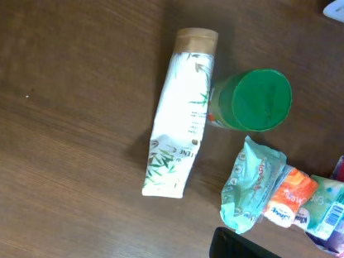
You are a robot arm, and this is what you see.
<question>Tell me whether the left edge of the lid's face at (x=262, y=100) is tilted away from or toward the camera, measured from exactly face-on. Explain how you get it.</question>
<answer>Normal (right, down, forward): x=0.35, y=0.08, z=-0.93
Result: toward</answer>
